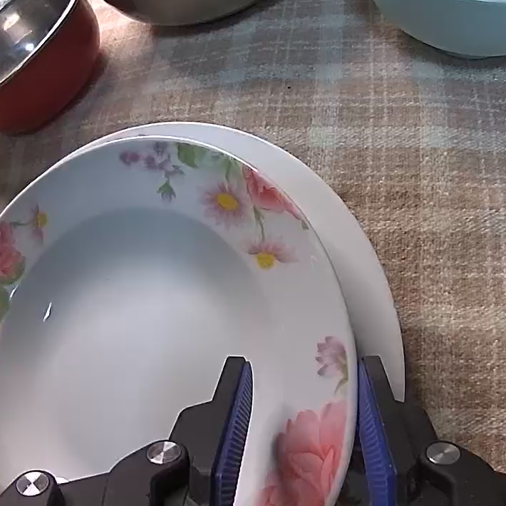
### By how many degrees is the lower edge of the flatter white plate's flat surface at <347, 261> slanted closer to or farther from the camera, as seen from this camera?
closer to the camera by 23°

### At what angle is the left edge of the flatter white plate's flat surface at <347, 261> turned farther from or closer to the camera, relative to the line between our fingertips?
farther from the camera by 4°

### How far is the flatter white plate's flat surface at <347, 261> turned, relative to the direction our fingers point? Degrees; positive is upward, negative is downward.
39

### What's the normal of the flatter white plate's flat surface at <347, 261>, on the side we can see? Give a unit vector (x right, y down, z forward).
(-0.16, -0.41, -0.90)

